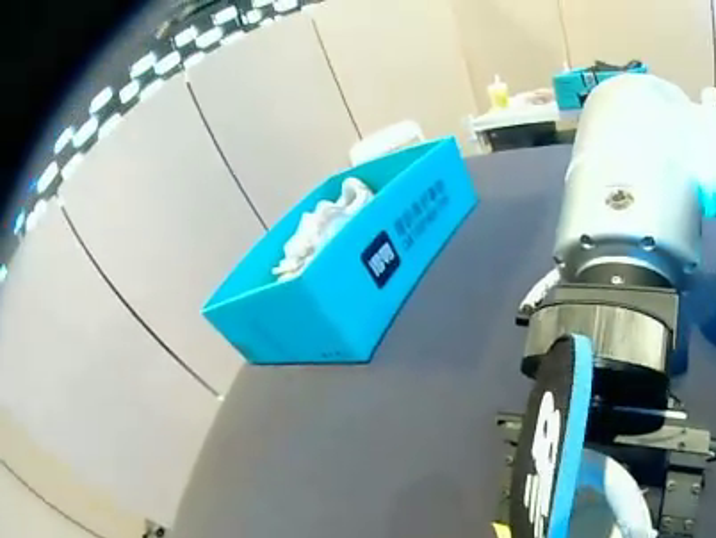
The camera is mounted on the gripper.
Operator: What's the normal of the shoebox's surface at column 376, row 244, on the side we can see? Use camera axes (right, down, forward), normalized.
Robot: x=0.69, y=-0.10, z=-0.71
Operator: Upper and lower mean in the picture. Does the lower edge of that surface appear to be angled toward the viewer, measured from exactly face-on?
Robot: Yes.
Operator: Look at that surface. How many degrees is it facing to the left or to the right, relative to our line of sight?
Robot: To the right by 47 degrees.
